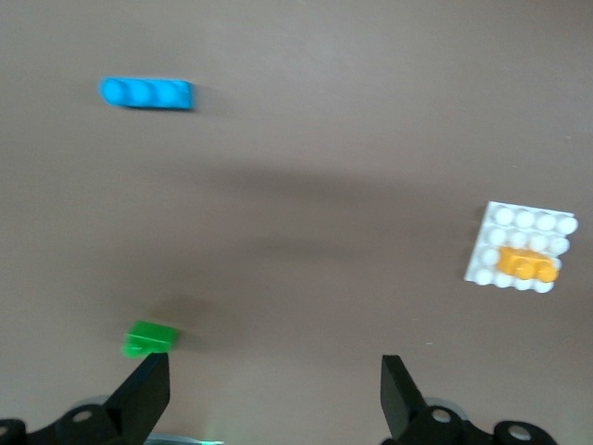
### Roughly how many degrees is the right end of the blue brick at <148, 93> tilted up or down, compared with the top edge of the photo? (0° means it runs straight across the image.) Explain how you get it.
Ends: right <193, 96>; left <99, 91>
Result: 3° down.

